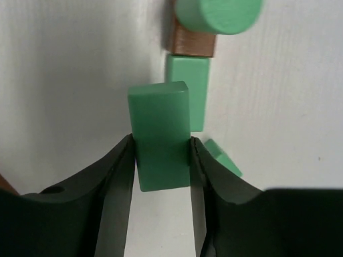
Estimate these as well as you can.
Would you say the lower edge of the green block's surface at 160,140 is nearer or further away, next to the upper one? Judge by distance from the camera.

Further away

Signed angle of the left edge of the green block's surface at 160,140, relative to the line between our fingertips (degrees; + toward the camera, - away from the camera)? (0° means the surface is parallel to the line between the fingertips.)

4

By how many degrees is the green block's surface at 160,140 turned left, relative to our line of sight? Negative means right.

-2

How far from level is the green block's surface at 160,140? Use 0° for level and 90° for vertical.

6 deg

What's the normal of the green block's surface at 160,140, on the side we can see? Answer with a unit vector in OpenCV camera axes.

x=0.06, y=0.42, z=-0.90

